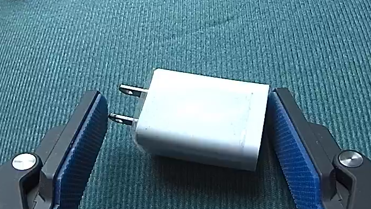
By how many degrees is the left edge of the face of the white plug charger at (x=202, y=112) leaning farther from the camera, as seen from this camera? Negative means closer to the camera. 5
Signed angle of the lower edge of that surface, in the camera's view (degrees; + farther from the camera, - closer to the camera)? -20
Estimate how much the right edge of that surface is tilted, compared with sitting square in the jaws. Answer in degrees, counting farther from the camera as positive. -7
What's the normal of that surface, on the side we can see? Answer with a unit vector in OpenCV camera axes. x=-0.13, y=-0.36, z=-0.93
